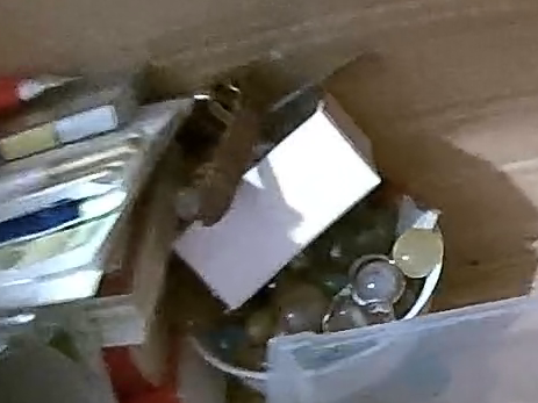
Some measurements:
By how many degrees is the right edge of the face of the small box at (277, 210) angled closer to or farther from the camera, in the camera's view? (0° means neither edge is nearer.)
3° closer to the camera.

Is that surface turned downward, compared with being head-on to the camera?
Yes.

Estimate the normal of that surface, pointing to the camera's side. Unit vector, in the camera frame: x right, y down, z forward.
(-0.06, 0.29, -0.95)

